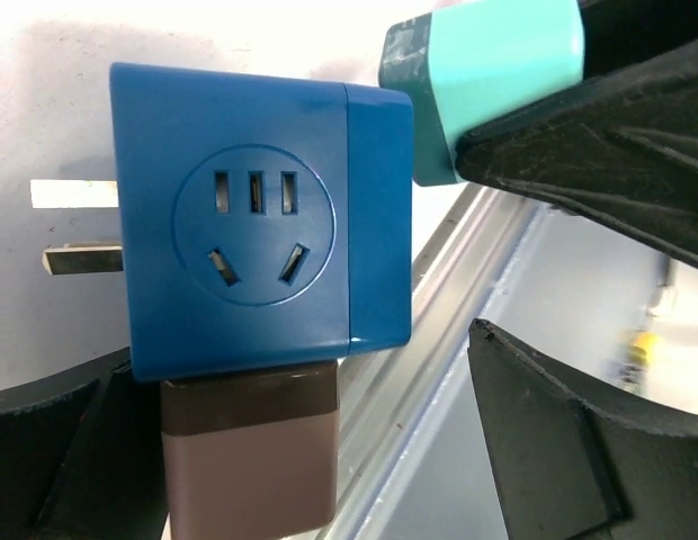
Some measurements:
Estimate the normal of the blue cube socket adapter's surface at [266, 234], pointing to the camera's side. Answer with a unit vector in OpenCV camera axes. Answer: x=0.35, y=0.11, z=-0.93
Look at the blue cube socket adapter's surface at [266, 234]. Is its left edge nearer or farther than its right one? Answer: nearer
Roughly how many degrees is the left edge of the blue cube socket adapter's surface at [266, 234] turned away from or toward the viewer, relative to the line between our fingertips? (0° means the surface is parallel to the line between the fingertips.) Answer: toward the viewer by 22°
